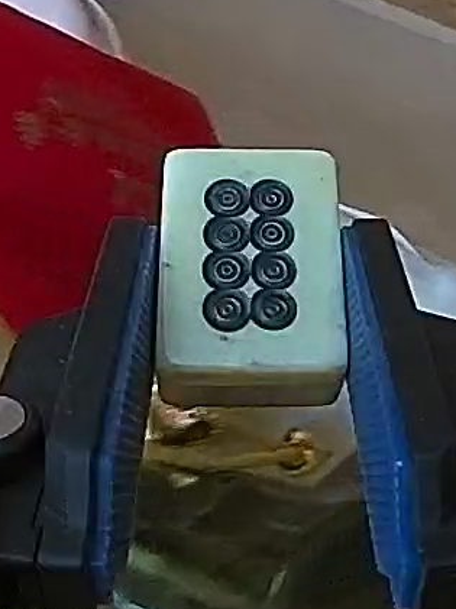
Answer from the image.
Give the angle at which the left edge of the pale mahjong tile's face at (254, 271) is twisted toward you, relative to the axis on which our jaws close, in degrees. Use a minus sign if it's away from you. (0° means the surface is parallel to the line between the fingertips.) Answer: -1
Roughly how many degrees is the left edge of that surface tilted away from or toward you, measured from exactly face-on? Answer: 0 degrees
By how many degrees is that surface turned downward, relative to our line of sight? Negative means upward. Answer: -26
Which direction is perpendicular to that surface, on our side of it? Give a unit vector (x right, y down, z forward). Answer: [-0.02, -0.40, -0.92]
